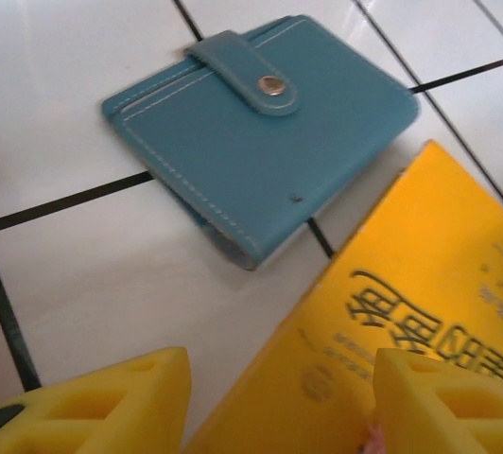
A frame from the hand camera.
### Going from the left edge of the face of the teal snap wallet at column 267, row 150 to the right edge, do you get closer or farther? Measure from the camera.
farther

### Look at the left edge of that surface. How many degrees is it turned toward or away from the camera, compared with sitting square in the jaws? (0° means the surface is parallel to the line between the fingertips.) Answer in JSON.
{"direction": "toward", "degrees": 14}

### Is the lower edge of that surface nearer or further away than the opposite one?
nearer

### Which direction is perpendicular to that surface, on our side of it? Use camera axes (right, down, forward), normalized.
[0.18, -0.42, -0.89]

